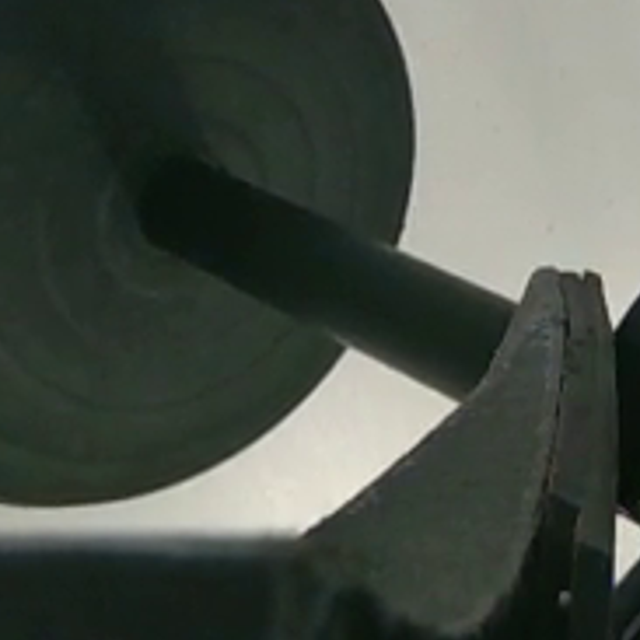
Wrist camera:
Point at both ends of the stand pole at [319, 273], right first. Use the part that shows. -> [494, 355] and [134, 188]
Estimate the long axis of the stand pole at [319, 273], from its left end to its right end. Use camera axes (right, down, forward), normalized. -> (0.55, 0.29, -0.78)
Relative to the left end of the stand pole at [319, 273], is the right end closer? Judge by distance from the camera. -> yes
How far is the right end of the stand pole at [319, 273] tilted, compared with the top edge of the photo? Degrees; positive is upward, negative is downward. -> -25
